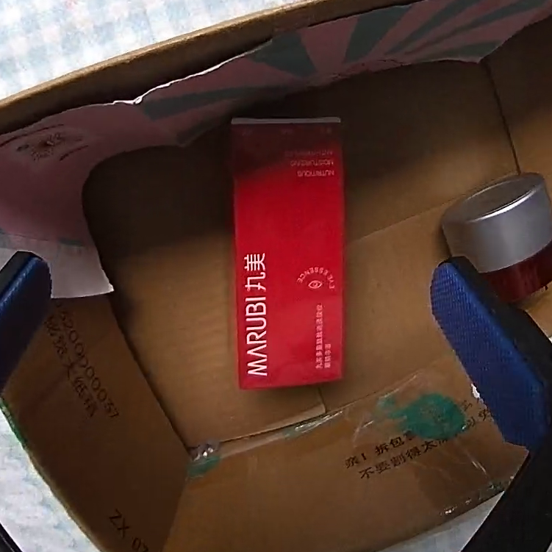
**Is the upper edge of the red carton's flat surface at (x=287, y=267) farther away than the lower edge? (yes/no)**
no

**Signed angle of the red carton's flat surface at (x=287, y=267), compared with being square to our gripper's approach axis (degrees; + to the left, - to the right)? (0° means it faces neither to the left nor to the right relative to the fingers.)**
-6

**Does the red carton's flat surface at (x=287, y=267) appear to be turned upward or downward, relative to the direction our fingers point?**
up

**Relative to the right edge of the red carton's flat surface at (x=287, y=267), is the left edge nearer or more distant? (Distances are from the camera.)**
nearer

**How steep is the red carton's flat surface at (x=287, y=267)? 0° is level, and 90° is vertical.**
6 degrees

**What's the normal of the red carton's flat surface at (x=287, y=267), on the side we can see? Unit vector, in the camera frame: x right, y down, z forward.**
[0.18, 0.20, -0.96]

